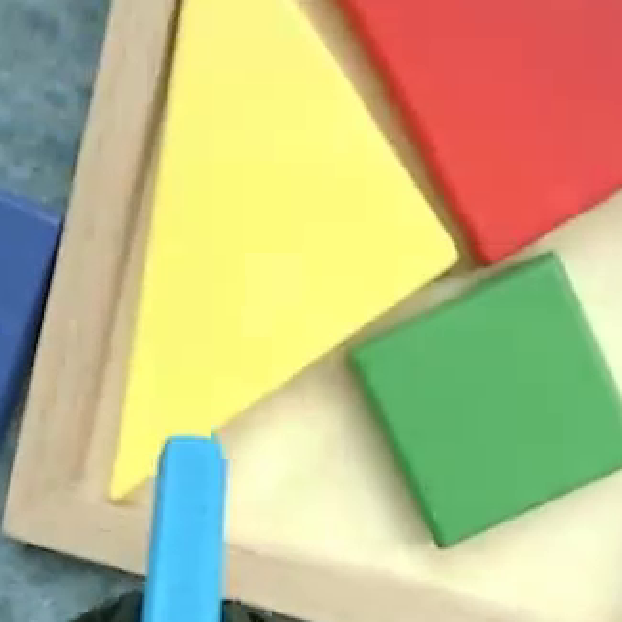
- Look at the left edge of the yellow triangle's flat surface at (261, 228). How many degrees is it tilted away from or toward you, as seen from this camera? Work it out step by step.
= Normal (right, down, forward): x=-0.03, y=-0.01, z=-1.00
Result: 5° away from me
